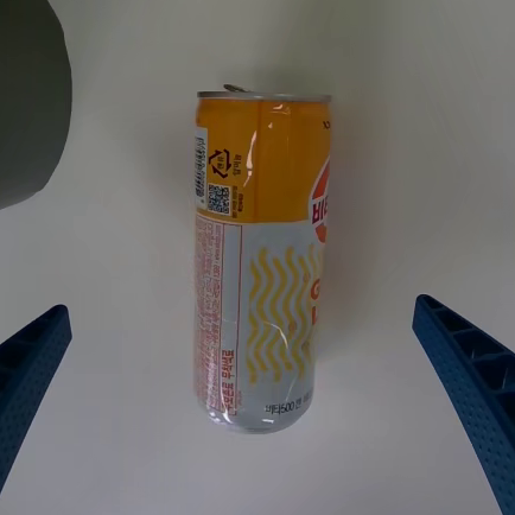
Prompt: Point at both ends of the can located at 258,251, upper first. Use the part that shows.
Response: 263,87 and 253,432

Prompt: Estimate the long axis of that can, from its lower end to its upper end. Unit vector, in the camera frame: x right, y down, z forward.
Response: (0.03, -0.94, -0.33)

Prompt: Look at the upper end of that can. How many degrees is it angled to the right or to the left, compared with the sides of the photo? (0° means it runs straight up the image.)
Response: To the right by 2°.

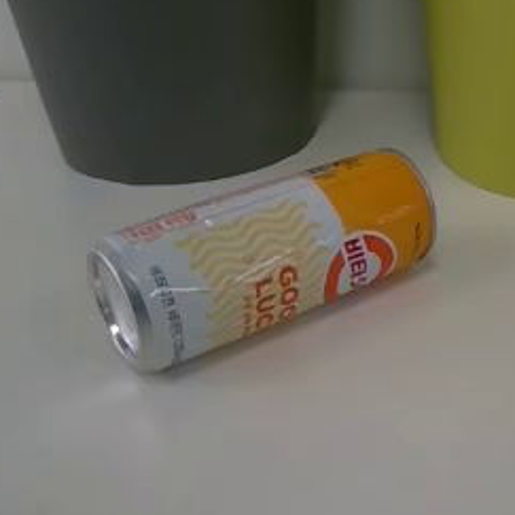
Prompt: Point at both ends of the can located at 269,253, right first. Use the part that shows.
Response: 428,188 and 104,321

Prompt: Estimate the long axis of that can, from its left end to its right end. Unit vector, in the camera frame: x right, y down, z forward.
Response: (0.85, -0.35, 0.39)

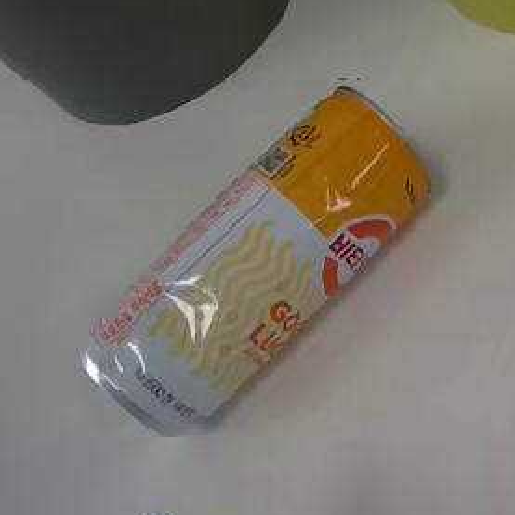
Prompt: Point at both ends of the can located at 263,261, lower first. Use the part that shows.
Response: 123,405 and 396,125

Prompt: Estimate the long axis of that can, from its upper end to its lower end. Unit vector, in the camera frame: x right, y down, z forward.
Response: (-0.69, 0.72, -0.03)

